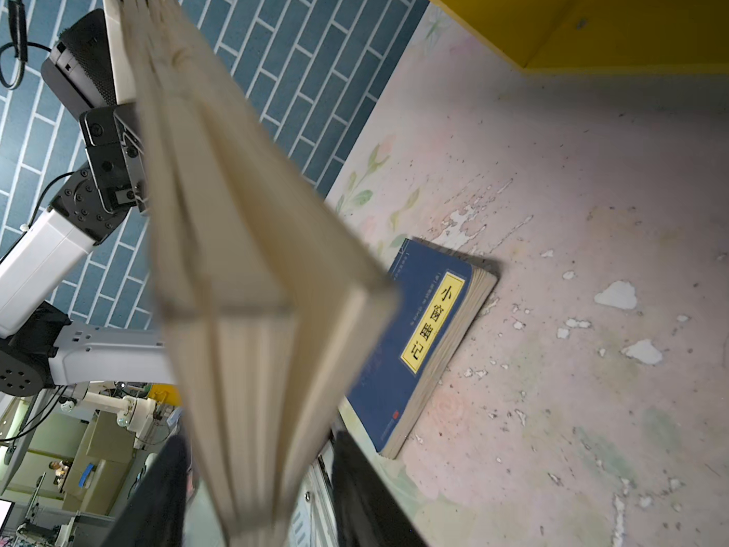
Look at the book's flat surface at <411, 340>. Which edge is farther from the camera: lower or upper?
The upper edge.
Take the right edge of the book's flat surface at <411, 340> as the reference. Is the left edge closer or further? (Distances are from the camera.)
Further.
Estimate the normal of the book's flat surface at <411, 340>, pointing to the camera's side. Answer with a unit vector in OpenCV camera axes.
(-0.80, -0.37, -0.48)
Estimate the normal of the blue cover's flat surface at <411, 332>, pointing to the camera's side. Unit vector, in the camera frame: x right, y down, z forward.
(-0.80, -0.37, -0.48)
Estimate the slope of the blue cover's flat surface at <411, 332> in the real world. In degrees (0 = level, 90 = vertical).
5°.
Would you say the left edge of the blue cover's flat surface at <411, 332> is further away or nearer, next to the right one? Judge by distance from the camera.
Further away.
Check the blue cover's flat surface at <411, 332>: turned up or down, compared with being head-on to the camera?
Up.
